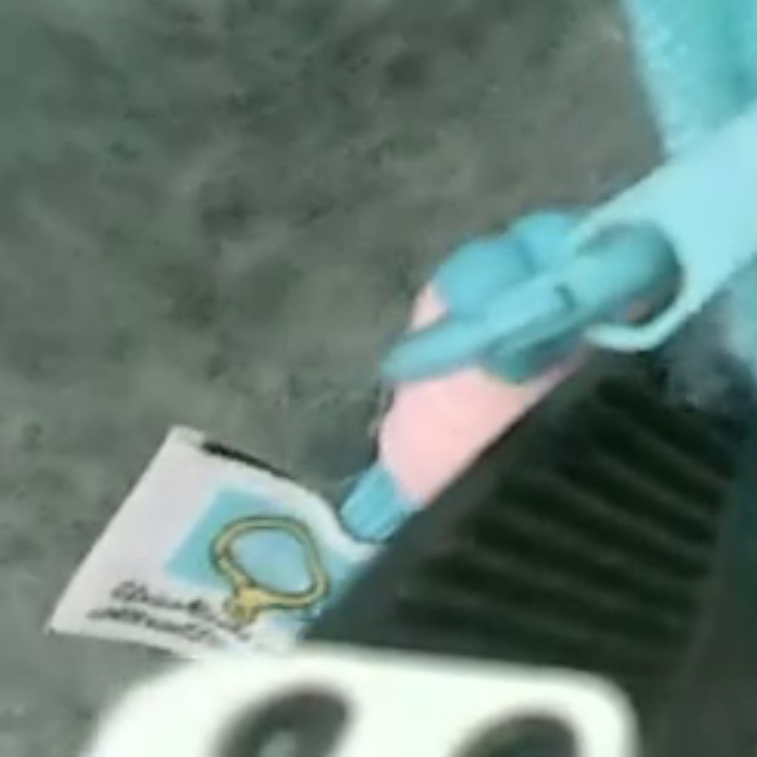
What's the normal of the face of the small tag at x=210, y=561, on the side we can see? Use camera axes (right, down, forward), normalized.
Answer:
(-0.18, 0.25, -0.95)
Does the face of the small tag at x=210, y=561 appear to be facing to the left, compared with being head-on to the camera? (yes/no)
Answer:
Yes
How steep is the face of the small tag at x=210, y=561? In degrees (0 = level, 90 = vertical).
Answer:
1 degree
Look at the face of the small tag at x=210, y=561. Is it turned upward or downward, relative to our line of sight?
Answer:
Down
